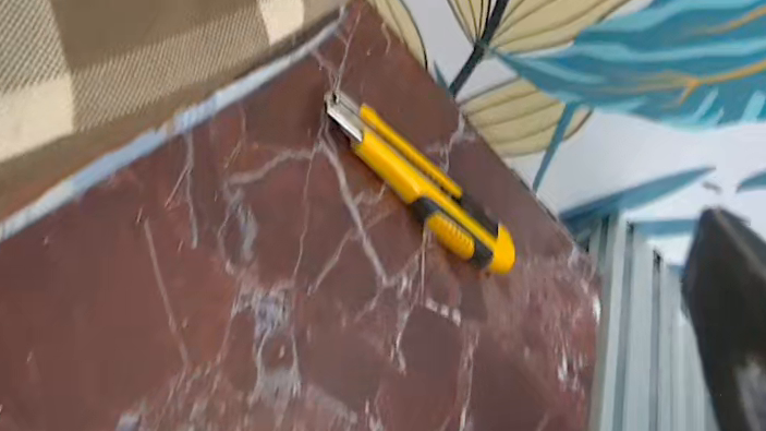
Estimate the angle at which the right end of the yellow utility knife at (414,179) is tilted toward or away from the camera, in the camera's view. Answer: Away by 22 degrees.
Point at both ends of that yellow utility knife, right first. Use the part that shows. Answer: (510,269) and (328,97)
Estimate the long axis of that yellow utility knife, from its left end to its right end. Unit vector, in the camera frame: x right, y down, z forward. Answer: (0.73, 0.58, 0.36)
